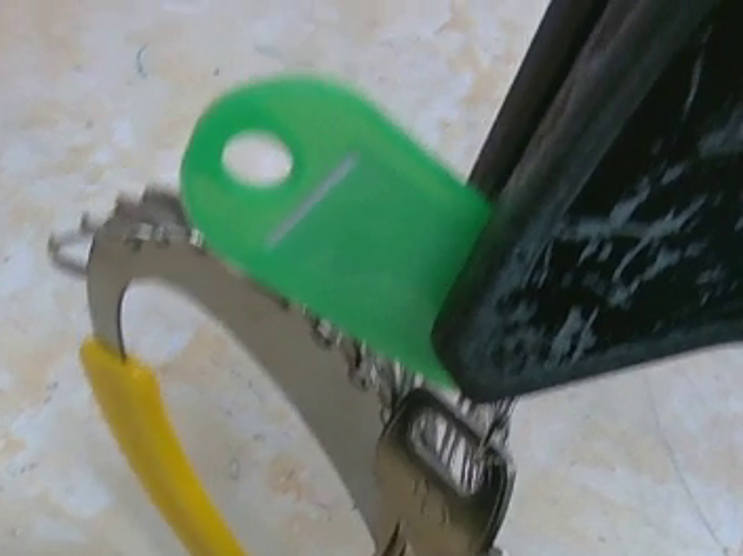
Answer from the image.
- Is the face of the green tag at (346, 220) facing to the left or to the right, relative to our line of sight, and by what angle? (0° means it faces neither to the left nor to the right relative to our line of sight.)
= Right by 2 degrees.
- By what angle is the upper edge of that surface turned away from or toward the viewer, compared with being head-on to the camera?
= Toward by 29 degrees.
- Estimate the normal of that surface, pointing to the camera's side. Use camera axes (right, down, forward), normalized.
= [0.06, 0.55, -0.84]
